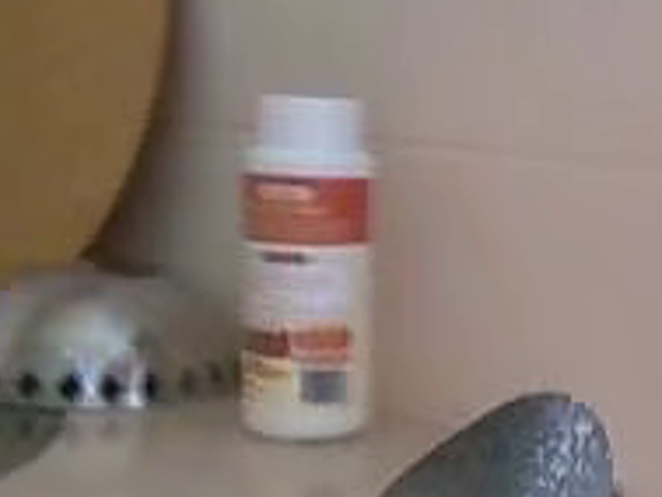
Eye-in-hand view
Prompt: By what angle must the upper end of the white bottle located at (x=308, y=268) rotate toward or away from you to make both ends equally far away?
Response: Turn it 1° away from me.

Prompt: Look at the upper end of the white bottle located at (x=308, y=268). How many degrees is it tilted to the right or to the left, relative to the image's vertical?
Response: 1° right.

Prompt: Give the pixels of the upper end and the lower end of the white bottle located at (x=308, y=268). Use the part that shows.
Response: (x=310, y=97) and (x=306, y=439)

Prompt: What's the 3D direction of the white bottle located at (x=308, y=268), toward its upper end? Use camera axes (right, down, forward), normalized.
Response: (0.02, -1.00, 0.00)

